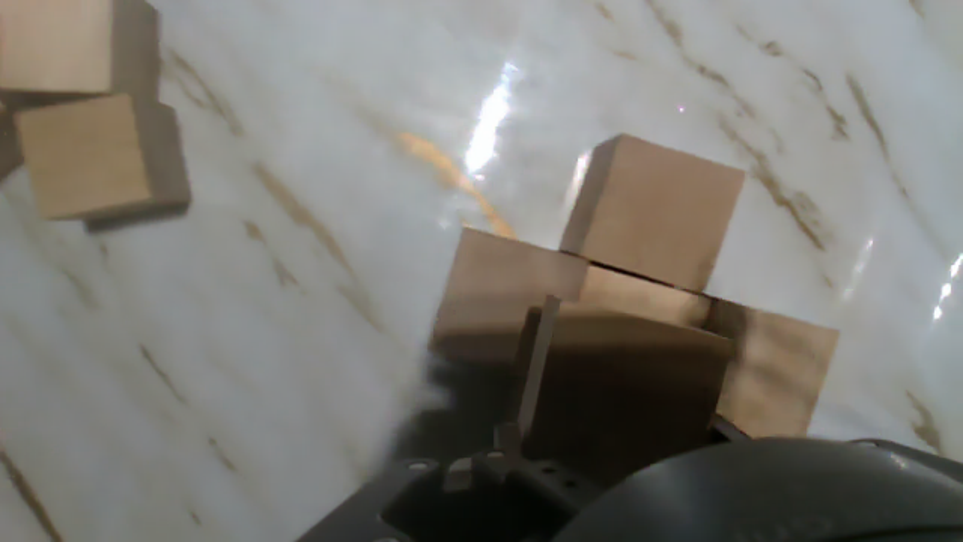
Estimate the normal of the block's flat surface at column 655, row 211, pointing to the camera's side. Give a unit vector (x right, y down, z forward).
[0.04, 0.08, -1.00]

